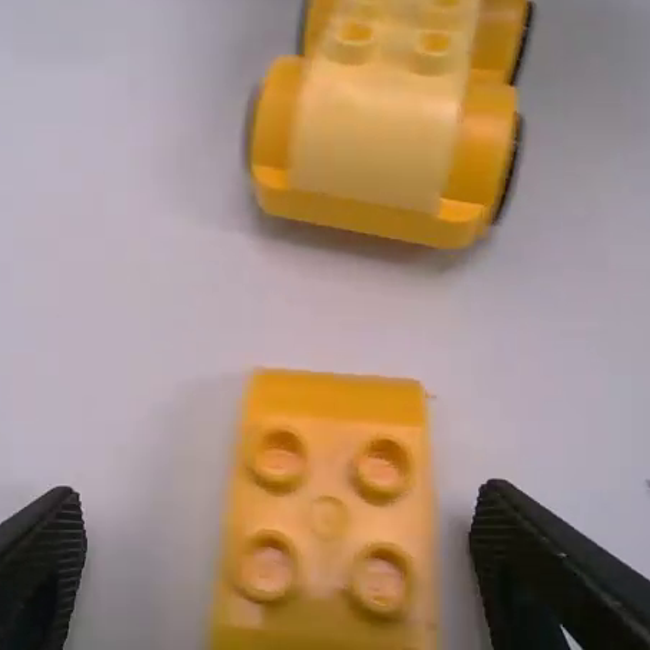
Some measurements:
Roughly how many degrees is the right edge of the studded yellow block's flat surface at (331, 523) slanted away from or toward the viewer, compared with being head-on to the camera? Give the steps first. Normal (right, down, forward): x=0.04, y=-0.49, z=-0.87
Result: Away from the viewer by 3 degrees.
